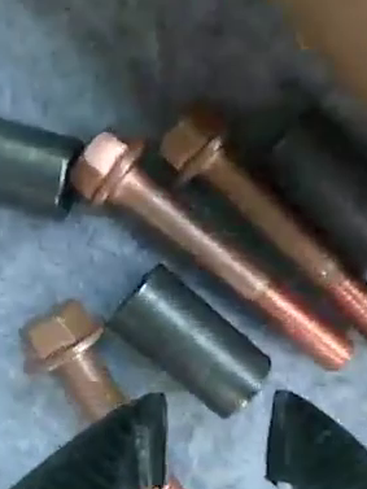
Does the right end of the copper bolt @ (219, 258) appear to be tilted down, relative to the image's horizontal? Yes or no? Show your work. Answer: Ends: right (348, 359); left (83, 151)
Result: yes
